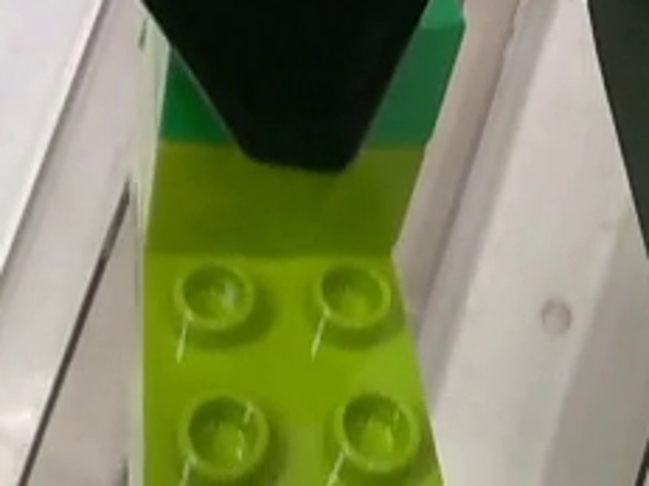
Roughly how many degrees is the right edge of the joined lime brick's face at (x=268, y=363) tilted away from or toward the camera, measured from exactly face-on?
Away by 6°

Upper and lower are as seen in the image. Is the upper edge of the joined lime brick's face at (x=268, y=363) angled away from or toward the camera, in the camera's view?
Away

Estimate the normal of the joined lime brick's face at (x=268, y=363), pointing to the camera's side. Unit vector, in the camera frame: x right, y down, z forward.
[0.13, -0.57, -0.81]

